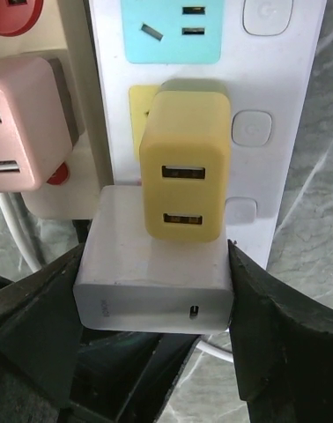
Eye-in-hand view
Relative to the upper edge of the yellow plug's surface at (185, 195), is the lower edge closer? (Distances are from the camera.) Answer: No
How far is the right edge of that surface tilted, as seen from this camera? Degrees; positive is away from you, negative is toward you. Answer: -6
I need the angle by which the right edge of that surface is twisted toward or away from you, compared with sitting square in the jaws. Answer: Toward me by 7°
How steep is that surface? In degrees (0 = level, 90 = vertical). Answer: 0°
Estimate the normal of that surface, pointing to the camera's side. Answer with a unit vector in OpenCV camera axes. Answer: [-0.14, 0.56, -0.82]
